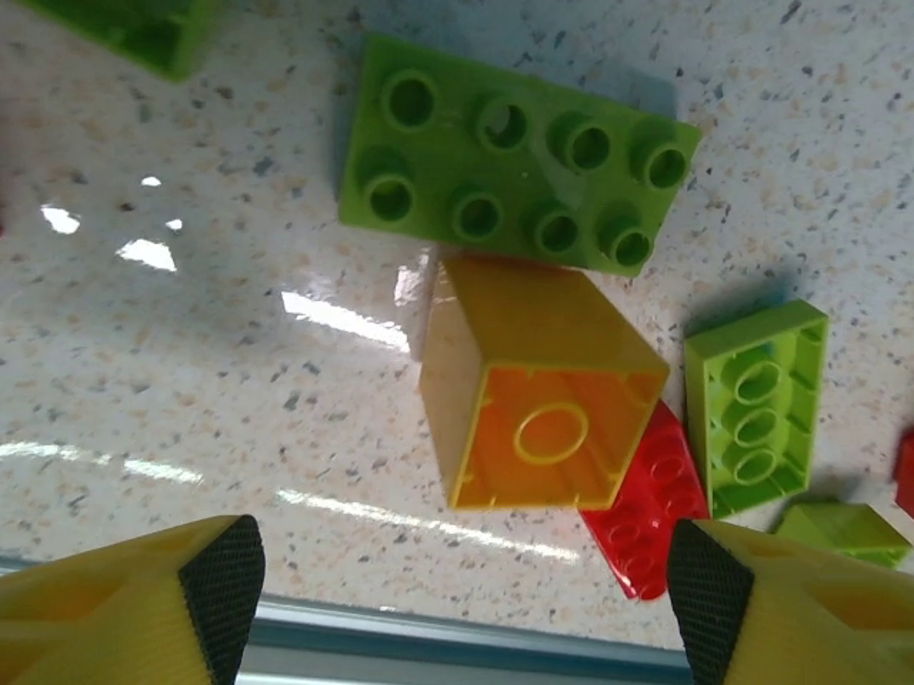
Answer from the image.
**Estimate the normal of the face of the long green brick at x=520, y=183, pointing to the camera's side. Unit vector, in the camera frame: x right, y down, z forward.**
(0.20, 0.49, -0.85)

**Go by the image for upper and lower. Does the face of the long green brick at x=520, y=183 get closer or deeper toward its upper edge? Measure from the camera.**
closer

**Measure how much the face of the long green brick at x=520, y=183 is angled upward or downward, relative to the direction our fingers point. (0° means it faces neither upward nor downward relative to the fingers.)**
3° downward

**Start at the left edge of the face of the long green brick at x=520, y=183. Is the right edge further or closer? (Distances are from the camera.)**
further

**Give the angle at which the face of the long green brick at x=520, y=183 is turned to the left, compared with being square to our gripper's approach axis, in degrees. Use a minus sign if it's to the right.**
-12

